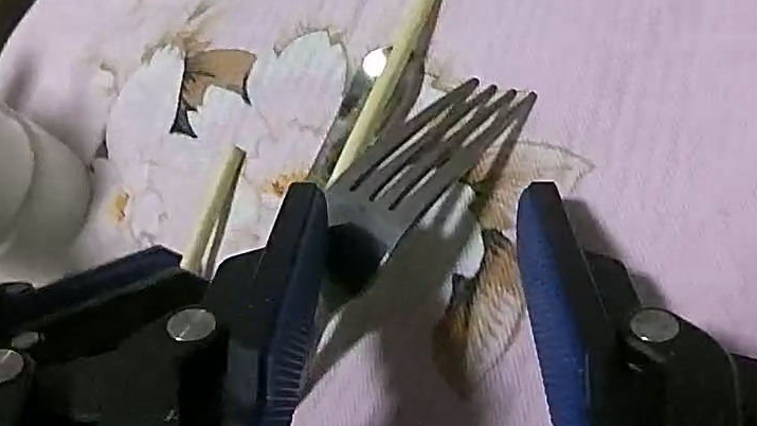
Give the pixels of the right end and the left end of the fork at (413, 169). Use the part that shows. (509, 71) and (315, 264)
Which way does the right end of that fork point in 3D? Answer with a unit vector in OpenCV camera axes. (0.64, -0.65, 0.41)
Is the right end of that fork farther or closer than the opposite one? farther
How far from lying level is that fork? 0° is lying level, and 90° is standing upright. 24°
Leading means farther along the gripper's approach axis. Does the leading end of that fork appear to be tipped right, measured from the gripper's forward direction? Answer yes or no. yes
